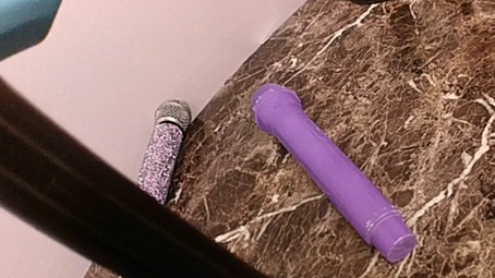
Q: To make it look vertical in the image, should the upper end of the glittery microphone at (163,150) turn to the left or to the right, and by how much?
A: Turn it 17° to the left.
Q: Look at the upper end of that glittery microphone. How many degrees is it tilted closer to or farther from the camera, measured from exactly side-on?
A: 40° farther from the camera.
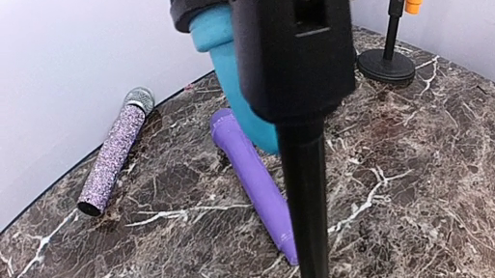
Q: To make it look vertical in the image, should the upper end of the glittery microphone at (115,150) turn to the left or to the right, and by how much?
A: Turn it 25° to the left.
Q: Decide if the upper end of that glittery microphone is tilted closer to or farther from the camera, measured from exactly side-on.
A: Farther from the camera.
